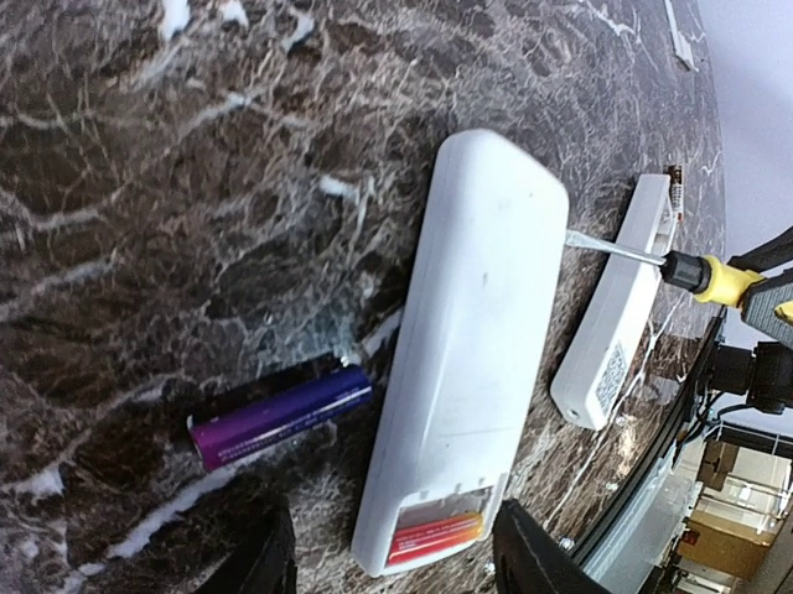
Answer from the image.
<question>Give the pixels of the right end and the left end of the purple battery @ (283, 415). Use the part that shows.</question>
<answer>(367, 378) and (197, 451)</answer>
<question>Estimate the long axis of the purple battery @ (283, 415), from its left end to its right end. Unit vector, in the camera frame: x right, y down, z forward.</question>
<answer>[0.75, -0.25, 0.61]</answer>
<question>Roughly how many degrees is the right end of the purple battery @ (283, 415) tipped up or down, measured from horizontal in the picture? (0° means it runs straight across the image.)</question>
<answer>up by 23 degrees</answer>
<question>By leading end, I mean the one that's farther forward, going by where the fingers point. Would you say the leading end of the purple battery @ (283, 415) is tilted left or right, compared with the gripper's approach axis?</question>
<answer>right</answer>
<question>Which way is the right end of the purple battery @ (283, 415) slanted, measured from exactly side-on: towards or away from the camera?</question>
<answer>away from the camera</answer>
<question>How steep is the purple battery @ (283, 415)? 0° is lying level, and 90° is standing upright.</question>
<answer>2 degrees</answer>
